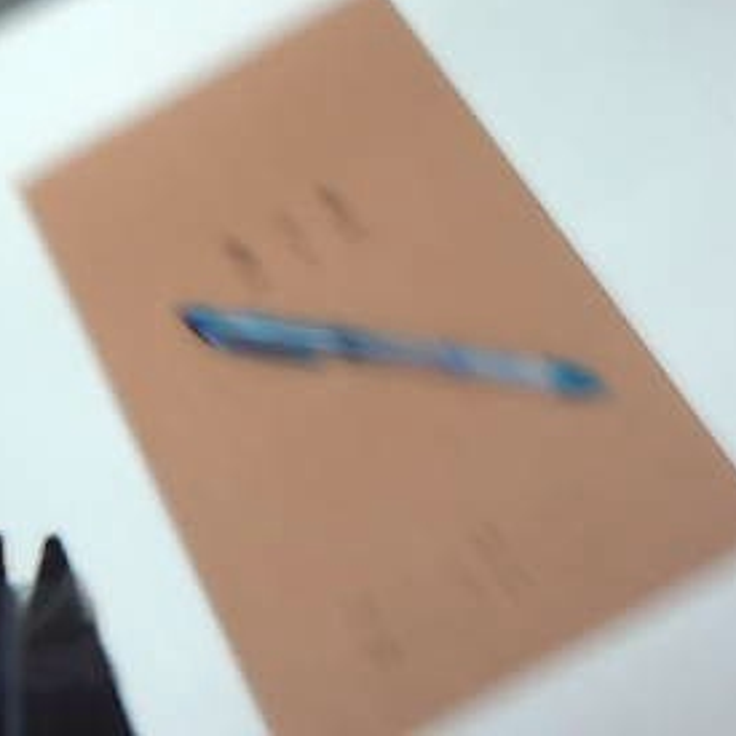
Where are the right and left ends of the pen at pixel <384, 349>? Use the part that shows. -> <606, 380> and <179, 321>
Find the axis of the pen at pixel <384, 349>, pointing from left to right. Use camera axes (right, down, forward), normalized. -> x=0.98, y=0.12, z=-0.13
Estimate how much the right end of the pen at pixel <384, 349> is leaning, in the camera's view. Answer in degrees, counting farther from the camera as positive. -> -7
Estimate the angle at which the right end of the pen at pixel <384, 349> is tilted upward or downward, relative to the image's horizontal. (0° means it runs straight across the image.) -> 8 degrees down
